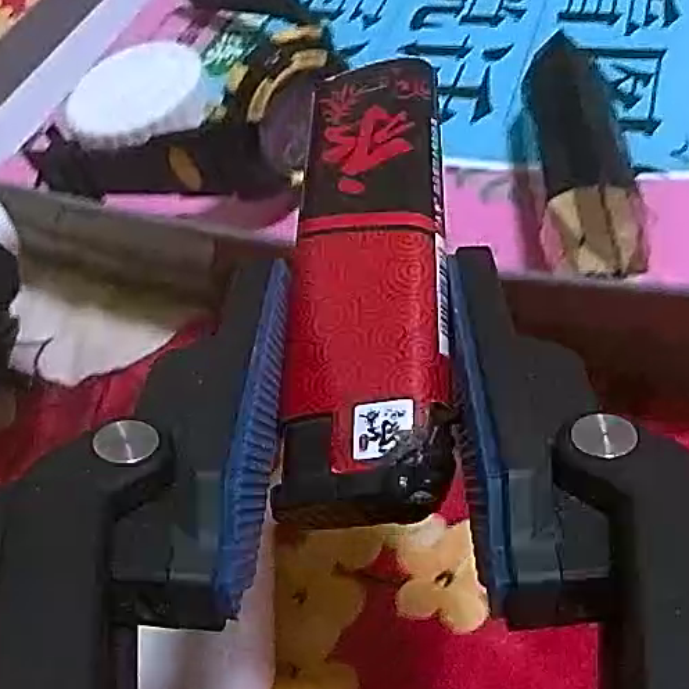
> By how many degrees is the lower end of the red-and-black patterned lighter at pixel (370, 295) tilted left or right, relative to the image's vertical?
2 degrees left
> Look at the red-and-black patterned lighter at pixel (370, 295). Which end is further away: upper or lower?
upper
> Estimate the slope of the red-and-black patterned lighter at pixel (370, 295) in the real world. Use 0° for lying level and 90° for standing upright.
2 degrees
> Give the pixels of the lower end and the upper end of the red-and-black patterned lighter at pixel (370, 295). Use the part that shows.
(360, 530) and (379, 58)
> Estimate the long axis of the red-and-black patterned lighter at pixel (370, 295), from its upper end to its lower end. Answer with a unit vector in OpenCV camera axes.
x=-0.05, y=0.86, z=-0.50
